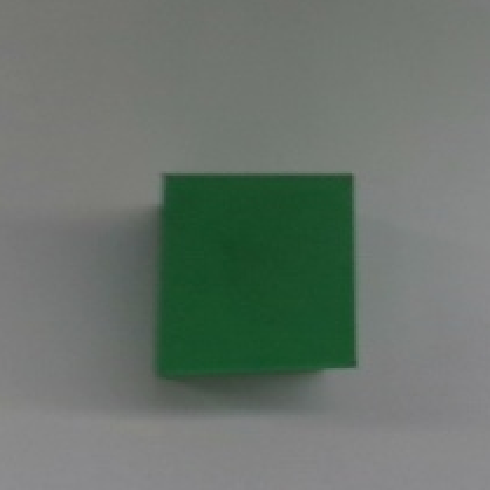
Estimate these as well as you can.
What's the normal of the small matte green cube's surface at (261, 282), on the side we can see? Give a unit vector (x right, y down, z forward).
(0.06, -0.04, -1.00)
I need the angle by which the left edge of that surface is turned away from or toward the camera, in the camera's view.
4° toward.
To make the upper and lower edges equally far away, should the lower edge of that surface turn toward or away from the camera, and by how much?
0°.
